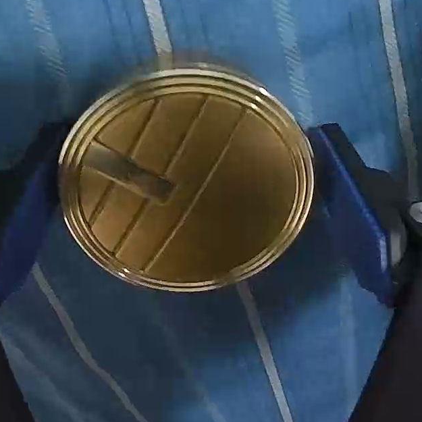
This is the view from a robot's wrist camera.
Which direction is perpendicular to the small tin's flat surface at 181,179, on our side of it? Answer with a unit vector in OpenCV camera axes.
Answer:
(0.08, 0.44, -0.89)
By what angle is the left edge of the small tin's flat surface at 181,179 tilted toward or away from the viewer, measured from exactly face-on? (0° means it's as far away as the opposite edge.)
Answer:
1 degree toward
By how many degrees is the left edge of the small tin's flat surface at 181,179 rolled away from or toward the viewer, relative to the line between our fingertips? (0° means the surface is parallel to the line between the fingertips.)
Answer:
1 degree toward
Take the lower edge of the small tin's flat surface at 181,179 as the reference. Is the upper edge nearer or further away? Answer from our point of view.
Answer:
Nearer
